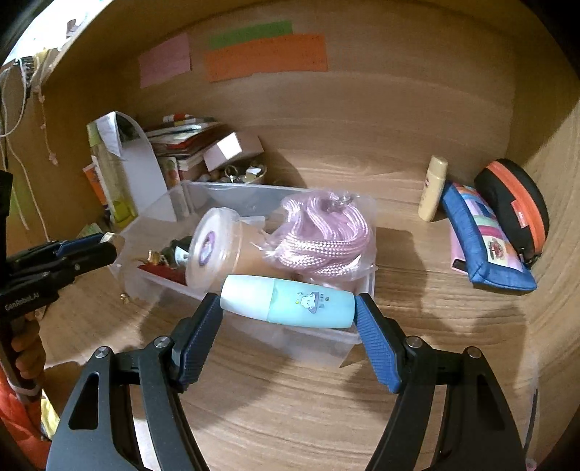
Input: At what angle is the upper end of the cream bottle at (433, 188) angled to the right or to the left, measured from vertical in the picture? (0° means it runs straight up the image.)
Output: Right by 14°
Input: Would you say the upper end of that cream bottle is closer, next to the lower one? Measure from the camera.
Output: Yes
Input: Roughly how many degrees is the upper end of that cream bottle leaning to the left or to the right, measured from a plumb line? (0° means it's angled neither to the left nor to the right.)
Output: Left by 1°
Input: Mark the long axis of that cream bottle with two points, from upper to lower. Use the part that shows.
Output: (440, 157) and (424, 220)
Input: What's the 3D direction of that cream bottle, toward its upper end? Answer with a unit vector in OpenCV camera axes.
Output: (-0.09, -0.76, -0.64)
